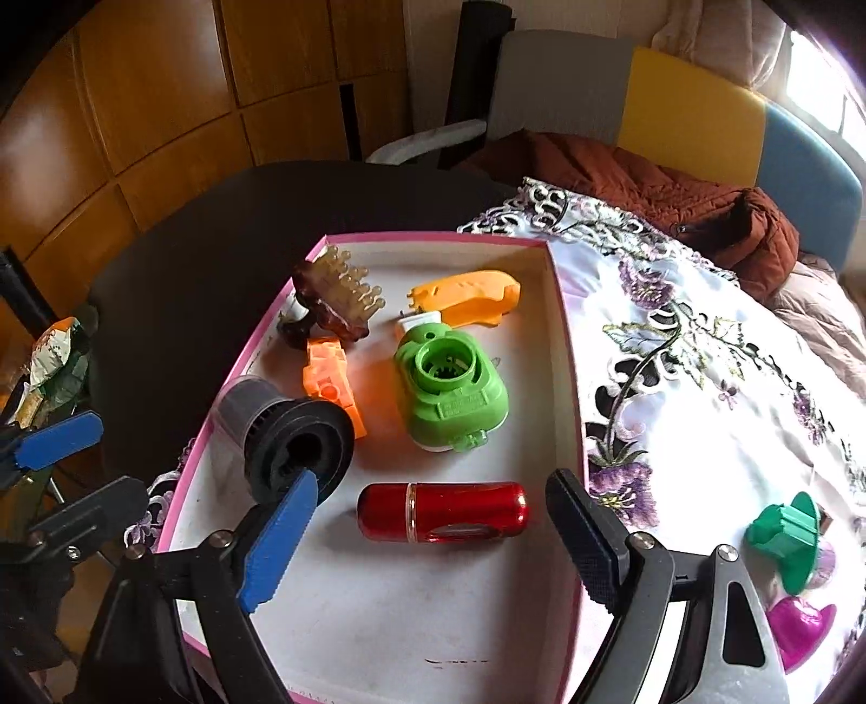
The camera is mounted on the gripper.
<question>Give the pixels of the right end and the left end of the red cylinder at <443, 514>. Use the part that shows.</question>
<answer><529, 508> and <356, 515></answer>
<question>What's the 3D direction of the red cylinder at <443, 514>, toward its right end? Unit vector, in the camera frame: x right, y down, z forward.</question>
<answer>(1.00, -0.05, -0.02)</answer>
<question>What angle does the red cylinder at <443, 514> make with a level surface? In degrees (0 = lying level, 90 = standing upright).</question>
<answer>0°.</answer>
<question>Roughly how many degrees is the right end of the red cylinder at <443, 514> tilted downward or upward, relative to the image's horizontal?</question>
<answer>2° upward.</answer>
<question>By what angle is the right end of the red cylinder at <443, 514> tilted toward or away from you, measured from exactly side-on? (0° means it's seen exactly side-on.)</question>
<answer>1° toward me.</answer>
